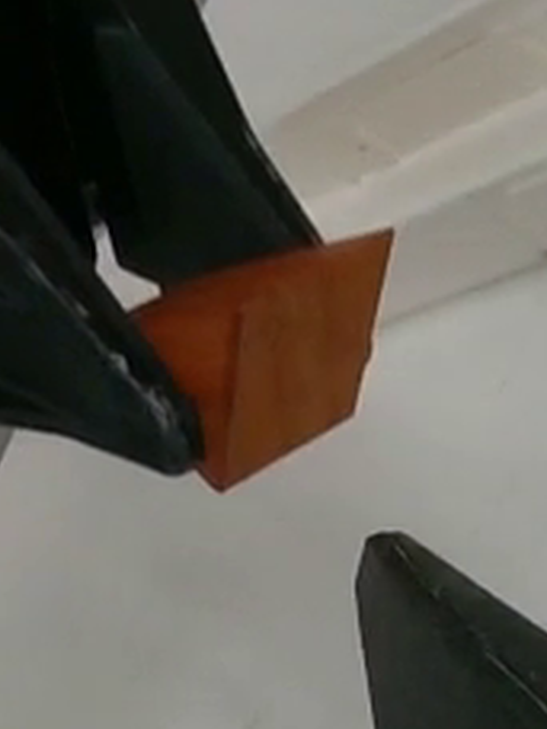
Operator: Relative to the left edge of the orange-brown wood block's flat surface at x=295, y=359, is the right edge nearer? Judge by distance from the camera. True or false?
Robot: false
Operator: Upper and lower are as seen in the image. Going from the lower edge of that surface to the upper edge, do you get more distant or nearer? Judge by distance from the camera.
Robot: nearer
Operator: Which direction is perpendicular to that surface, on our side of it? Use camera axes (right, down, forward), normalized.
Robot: [0.59, 0.45, -0.67]
